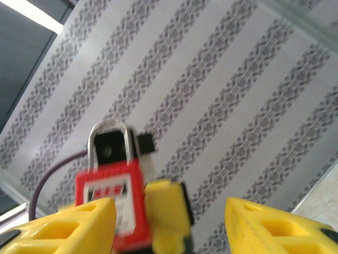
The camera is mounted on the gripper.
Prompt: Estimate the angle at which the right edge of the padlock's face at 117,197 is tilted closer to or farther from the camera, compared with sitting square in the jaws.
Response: Closer by 3 degrees

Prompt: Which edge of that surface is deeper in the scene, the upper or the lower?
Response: Upper

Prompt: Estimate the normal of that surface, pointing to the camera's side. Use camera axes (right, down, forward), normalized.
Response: x=-0.05, y=-0.54, z=-0.84

